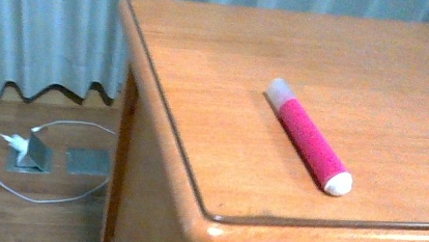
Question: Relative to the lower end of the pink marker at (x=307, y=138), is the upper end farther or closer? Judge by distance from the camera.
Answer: Farther

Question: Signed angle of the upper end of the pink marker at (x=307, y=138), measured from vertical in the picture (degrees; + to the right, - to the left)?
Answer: -34

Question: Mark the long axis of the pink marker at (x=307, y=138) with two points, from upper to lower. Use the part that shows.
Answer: (x=270, y=82) and (x=344, y=194)

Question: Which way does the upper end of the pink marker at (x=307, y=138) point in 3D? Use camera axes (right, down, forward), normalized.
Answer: (-0.18, -0.45, 0.87)

